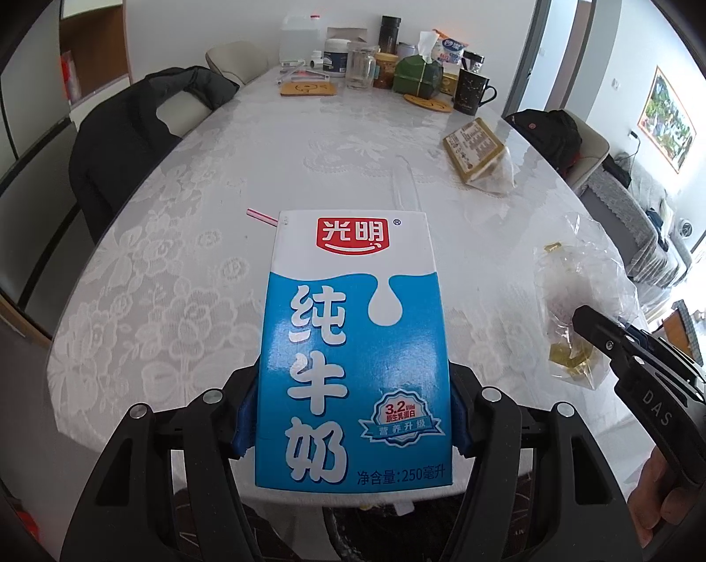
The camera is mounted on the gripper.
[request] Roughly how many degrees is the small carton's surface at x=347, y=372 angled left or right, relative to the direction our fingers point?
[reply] 2° left.
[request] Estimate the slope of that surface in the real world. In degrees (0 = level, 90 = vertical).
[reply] 10°.
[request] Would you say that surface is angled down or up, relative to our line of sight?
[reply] Up.
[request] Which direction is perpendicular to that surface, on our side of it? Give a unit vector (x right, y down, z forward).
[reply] x=0.00, y=-0.46, z=-0.89
